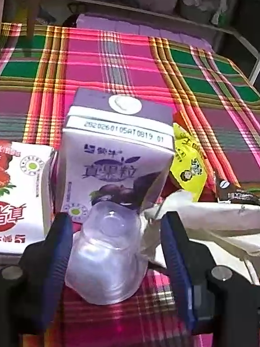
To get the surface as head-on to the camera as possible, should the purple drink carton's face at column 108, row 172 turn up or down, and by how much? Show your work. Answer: Normal (right, down, forward): (-0.03, 0.69, -0.73)
Result: turn it up by 43 degrees
